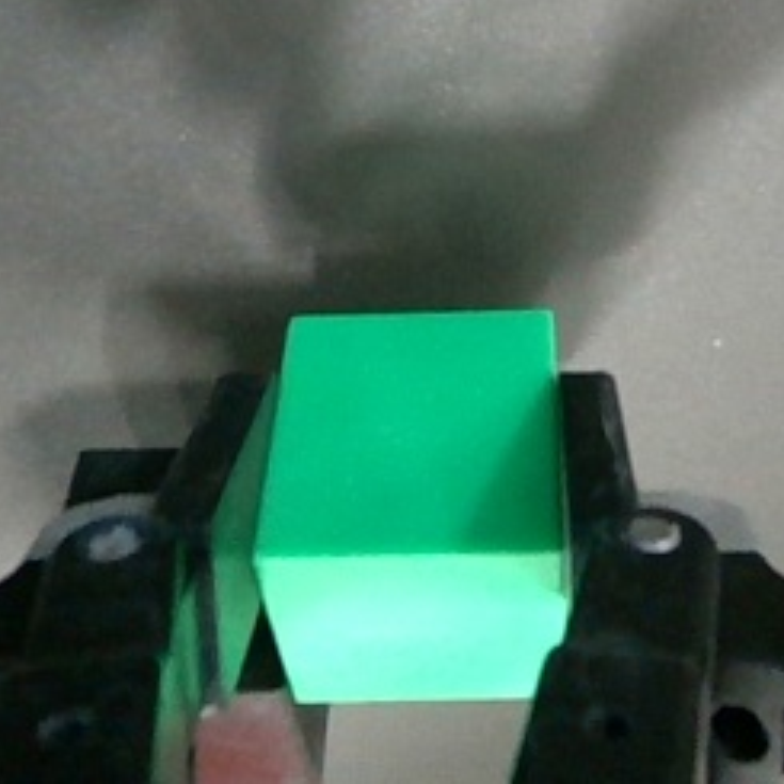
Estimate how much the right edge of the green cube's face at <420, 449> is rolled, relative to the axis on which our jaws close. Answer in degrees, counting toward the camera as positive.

-1

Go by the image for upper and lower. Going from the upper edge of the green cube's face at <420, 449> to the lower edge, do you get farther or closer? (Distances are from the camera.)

Closer

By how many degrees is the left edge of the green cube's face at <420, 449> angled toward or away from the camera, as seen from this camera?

Away by 2 deg

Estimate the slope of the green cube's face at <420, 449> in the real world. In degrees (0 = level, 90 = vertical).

89 deg

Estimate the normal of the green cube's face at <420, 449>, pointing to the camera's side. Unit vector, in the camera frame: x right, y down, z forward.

x=-0.05, y=-0.60, z=-0.80

